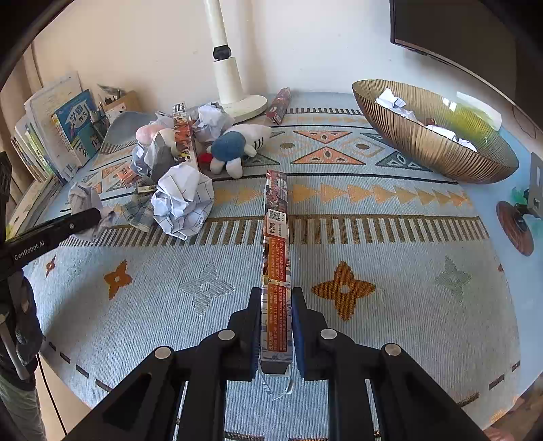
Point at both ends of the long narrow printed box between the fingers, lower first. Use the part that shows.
(276, 375) and (276, 170)
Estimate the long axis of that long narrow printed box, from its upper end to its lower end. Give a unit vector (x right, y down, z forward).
x=-0.01, y=0.73, z=-0.68
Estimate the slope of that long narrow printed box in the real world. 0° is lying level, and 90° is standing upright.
2 deg
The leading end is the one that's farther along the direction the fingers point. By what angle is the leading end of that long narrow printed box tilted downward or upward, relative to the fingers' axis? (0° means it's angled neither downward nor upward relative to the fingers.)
up by 38 deg
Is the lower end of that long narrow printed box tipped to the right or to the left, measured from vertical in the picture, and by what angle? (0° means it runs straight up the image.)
0 deg
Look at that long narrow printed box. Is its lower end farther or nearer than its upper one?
nearer
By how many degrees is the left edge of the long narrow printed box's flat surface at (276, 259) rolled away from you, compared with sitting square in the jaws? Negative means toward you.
-13
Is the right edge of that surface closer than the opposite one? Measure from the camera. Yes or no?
no
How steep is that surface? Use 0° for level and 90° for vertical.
20 deg
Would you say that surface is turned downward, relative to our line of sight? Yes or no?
no
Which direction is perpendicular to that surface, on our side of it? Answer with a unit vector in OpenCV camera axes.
x=0.22, y=-0.67, z=-0.71
